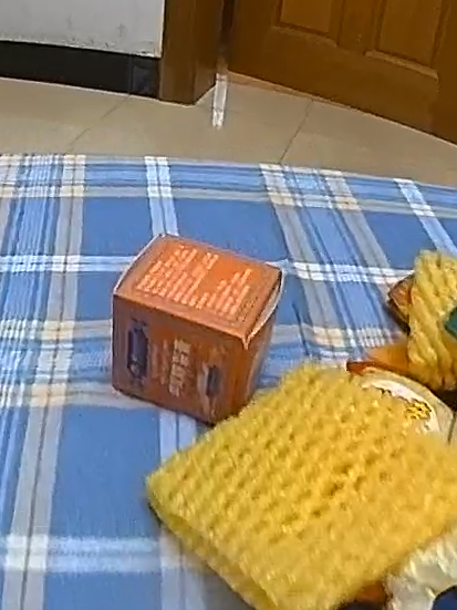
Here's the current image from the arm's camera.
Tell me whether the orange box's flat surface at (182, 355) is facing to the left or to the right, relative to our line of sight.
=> to the left
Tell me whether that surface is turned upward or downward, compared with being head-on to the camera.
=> downward
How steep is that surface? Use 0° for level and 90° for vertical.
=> 86 deg
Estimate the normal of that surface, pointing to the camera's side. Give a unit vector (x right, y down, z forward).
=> x=-0.36, y=0.48, z=-0.80
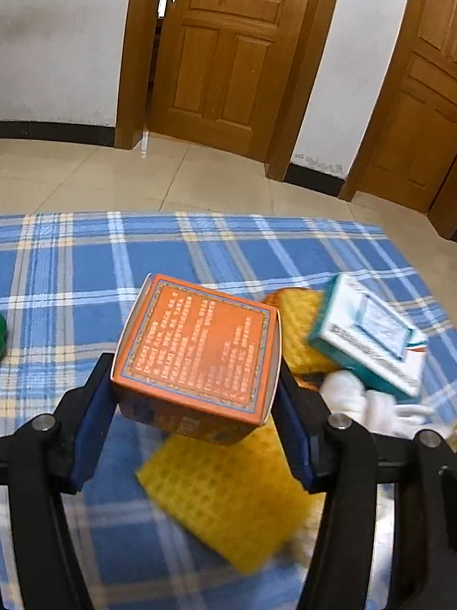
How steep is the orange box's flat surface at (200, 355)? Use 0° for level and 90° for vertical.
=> 8 deg
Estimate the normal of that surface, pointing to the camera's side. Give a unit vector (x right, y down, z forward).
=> x=0.22, y=-0.53, z=-0.82
